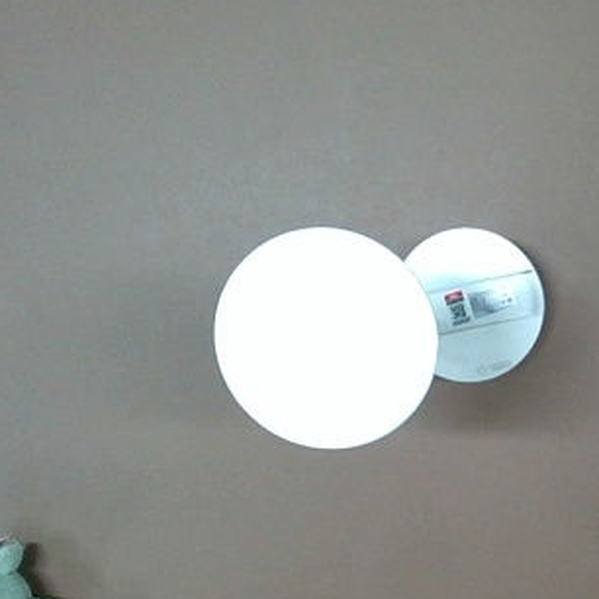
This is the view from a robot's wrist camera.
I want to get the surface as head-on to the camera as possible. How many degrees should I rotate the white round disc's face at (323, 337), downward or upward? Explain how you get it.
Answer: Normal (right, down, forward): (-0.25, 0.02, -0.97)
Result: turn it up by 4°
